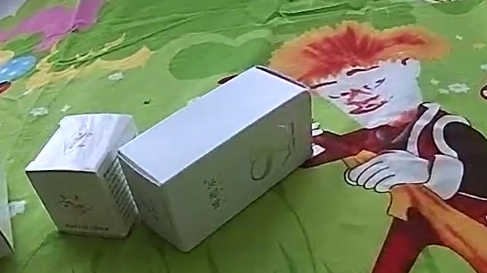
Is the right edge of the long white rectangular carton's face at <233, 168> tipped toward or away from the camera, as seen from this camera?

Away.

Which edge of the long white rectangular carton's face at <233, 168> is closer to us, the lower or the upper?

Upper.

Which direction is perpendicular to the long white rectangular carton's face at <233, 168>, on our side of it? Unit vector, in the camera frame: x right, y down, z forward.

(0.66, 0.36, -0.66)

